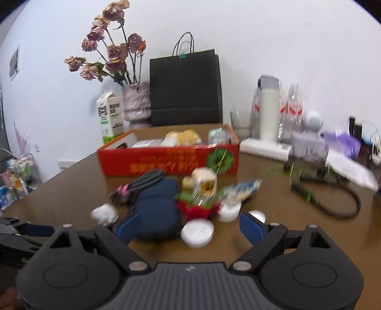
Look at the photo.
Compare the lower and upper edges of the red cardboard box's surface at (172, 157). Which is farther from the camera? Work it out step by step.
Normal (right, down, forward): (-0.10, 0.38, -0.92)
Result: lower
